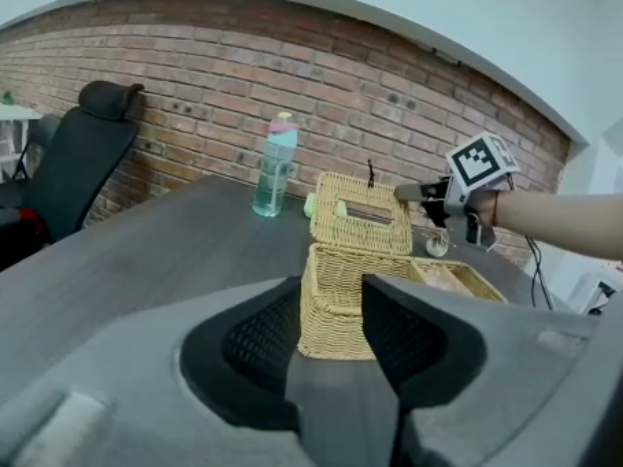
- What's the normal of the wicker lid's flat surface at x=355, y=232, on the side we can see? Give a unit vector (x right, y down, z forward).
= x=0.12, y=-0.14, z=-0.98
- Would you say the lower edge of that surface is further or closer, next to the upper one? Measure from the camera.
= Closer.
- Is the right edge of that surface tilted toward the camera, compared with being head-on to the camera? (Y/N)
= N
